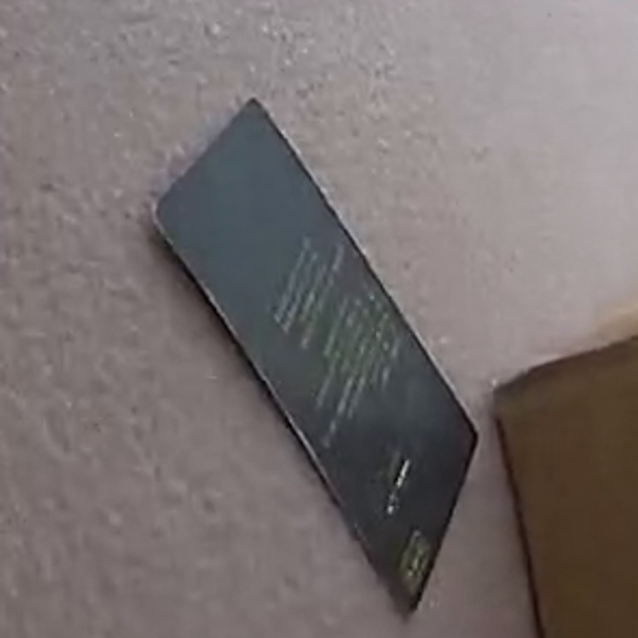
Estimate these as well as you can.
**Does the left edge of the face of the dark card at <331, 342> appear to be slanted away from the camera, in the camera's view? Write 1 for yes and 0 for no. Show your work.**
Normal (right, down, forward): [0.80, -0.27, -0.53]
Result: 0

